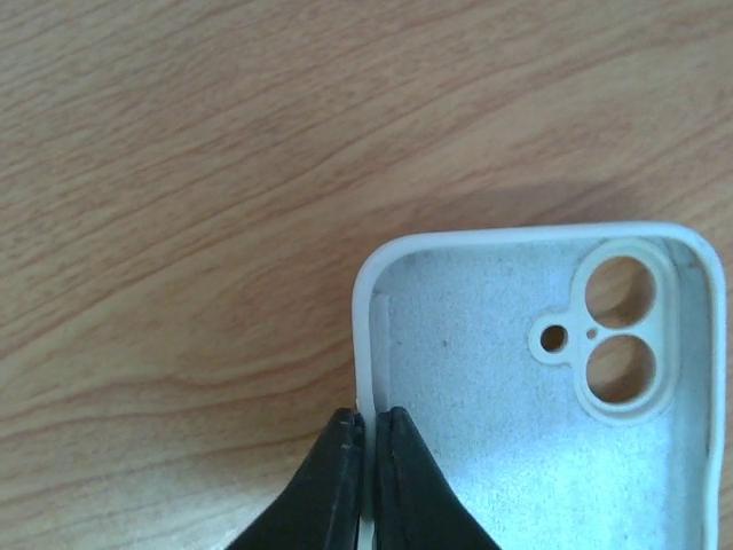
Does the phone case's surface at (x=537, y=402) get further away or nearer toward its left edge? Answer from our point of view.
Nearer
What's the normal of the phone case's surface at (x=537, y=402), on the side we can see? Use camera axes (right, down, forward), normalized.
(0.11, 0.07, -0.99)
